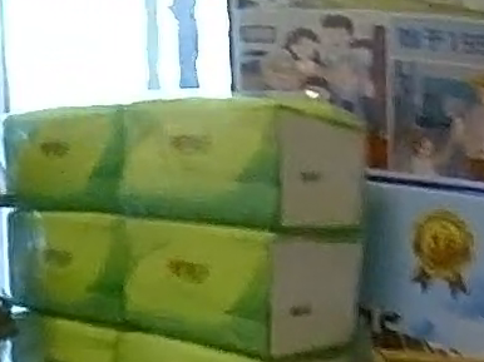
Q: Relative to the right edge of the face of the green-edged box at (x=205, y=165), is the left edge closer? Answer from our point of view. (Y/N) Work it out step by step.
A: Normal (right, down, forward): x=-0.64, y=-0.03, z=-0.77
Result: N
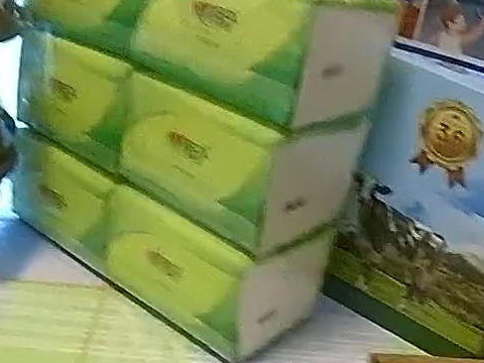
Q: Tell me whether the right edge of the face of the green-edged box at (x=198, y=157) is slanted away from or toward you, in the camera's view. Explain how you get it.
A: Normal (right, down, forward): x=-0.65, y=0.20, z=-0.73
Result: toward me
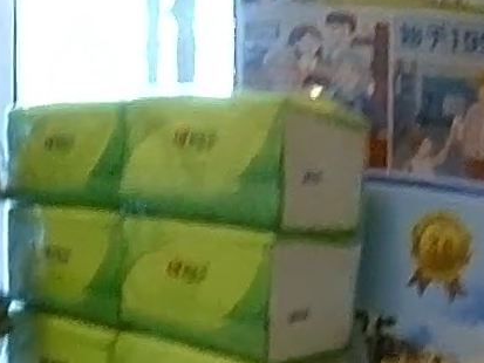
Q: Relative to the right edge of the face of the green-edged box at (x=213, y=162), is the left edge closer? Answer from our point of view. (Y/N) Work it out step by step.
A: Normal (right, down, forward): x=-0.63, y=-0.04, z=-0.78
Result: N
